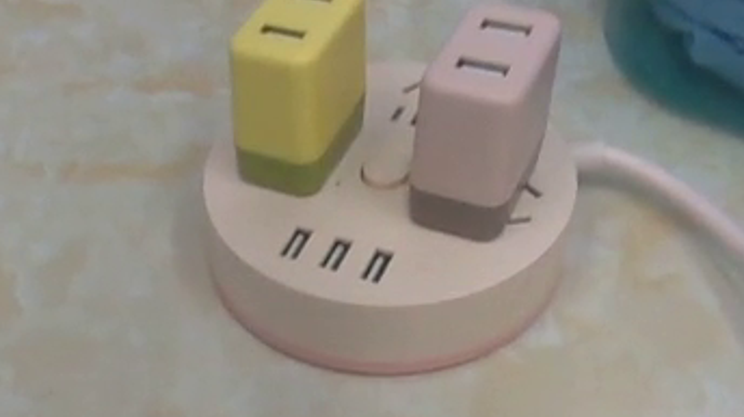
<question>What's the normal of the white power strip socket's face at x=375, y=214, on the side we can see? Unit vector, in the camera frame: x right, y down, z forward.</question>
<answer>[0.02, -0.73, -0.68]</answer>
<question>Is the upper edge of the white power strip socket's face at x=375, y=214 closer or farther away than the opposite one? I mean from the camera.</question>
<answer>Farther away.</answer>
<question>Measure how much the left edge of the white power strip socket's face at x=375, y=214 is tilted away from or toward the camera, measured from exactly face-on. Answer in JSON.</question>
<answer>{"direction": "toward", "degrees": 2}</answer>
